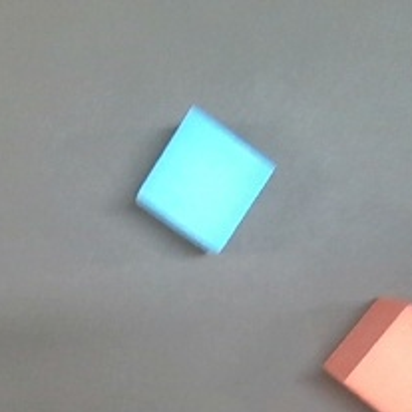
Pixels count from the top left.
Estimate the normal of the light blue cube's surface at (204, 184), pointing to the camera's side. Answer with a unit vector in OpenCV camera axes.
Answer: (0.11, -0.02, -0.99)
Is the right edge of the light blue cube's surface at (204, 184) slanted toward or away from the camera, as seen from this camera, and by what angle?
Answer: Away from the camera by 6 degrees.
